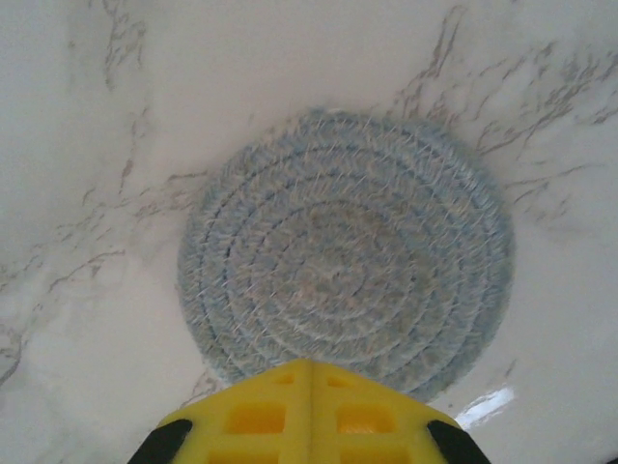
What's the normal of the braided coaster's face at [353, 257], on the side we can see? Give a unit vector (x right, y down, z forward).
x=-0.02, y=0.12, z=-0.99
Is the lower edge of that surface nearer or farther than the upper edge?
Farther.
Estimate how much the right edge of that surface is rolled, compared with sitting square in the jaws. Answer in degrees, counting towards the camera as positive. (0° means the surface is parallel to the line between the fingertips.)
1
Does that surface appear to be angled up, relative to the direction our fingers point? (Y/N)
Y
